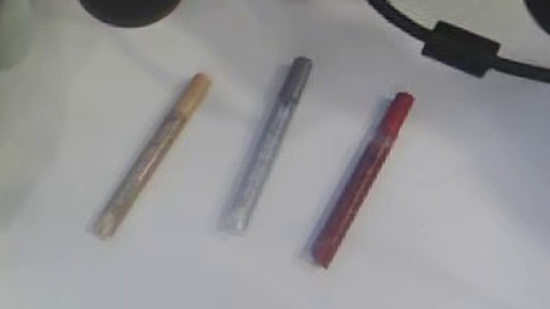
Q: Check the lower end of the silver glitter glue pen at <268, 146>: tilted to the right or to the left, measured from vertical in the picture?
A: Left
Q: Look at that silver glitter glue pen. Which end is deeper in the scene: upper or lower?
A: The upper end
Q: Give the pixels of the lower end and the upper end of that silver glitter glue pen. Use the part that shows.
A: <232, 231> and <305, 58>
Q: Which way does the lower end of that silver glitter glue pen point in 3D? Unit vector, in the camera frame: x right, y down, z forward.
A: (-0.33, 0.84, -0.44)
